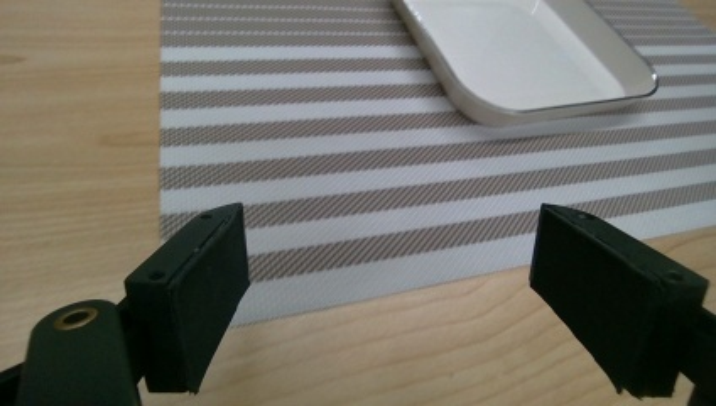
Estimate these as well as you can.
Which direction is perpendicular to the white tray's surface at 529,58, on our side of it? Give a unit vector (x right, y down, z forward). x=0.19, y=-0.50, z=-0.84
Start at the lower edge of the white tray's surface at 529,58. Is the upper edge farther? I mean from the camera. yes
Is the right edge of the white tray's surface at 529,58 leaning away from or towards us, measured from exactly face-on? away from us
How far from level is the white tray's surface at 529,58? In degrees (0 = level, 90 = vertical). 0°
